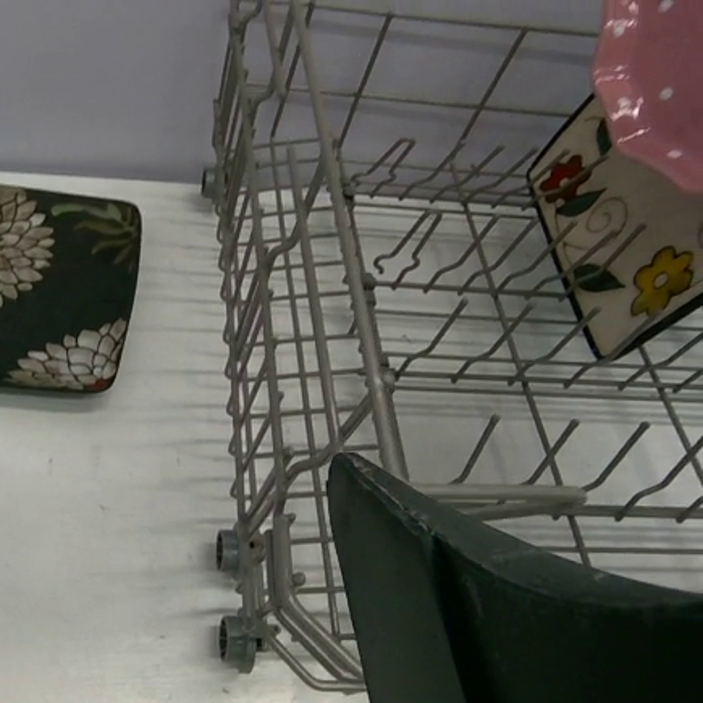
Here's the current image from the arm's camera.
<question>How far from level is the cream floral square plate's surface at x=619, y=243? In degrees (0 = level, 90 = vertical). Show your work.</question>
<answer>Normal (right, down, forward): [-0.85, -0.19, -0.50]
Up: [0.30, -0.56, -0.77]
Result: 77 degrees.</answer>
